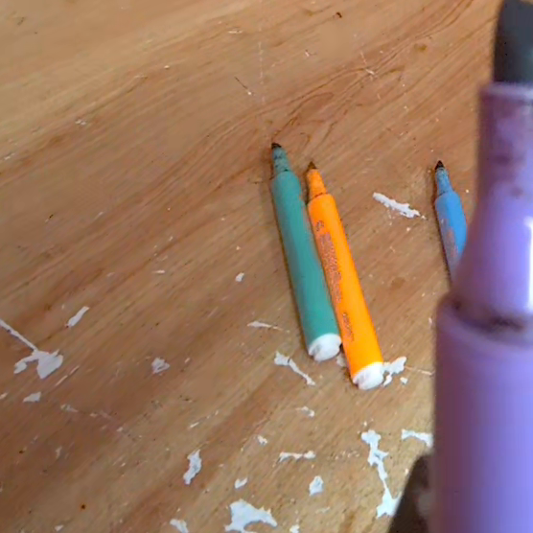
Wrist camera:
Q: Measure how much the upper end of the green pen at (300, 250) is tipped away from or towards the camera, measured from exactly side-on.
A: away by 33 degrees
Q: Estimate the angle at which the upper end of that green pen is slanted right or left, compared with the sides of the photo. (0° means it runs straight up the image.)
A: left by 14 degrees
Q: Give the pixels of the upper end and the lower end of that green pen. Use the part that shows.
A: (273, 144) and (328, 359)
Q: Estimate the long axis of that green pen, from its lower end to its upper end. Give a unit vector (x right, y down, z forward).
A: [-0.21, -0.83, 0.52]
